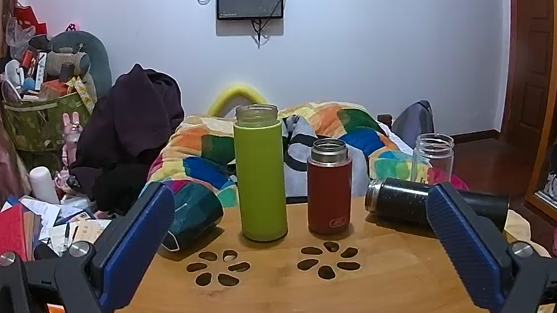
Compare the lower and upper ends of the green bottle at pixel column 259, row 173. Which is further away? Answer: The lower end
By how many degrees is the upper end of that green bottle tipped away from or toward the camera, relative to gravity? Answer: Away from the camera by 2°
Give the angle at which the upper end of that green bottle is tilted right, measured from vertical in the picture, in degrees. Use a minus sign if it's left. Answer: -4
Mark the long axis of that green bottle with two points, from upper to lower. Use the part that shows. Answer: column 255, row 104 and column 264, row 241
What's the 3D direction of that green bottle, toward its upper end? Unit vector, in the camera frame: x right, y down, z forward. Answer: x=-0.04, y=-0.95, z=-0.31
